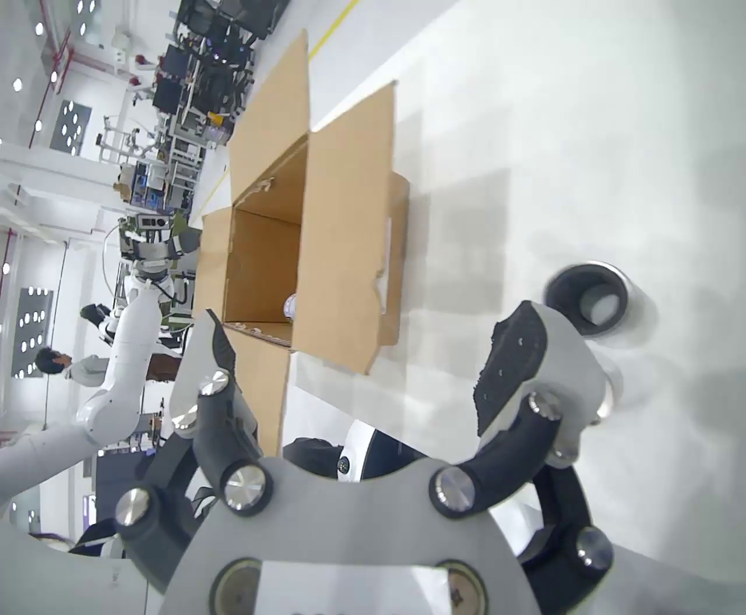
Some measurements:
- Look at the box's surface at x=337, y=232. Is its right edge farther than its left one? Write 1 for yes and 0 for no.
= 0
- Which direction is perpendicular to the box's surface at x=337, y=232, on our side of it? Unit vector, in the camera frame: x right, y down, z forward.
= (-0.72, -0.03, -0.69)
